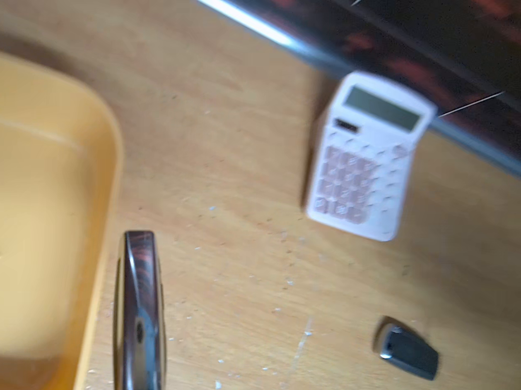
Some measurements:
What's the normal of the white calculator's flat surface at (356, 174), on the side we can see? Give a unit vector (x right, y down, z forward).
(0.57, -0.12, -0.81)
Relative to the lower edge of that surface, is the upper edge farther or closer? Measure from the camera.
farther
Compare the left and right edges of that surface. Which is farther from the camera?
right
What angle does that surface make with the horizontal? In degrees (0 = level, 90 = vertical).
8 degrees
